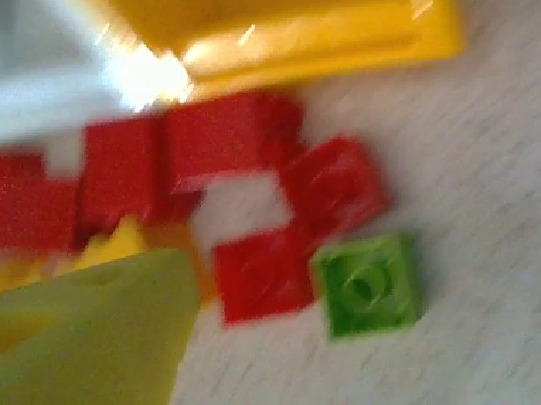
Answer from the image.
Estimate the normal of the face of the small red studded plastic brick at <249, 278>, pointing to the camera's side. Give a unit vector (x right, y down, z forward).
x=-0.46, y=0.11, z=-0.88
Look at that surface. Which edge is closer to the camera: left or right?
right
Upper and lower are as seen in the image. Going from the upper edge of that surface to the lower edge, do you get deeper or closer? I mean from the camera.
deeper
